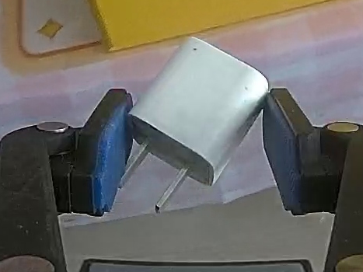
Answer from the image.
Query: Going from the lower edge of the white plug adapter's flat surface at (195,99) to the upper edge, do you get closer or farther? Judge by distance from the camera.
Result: Farther
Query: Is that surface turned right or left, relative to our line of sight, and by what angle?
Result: 0°
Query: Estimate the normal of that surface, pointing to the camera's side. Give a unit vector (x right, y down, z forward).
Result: (-0.02, -0.39, -0.92)
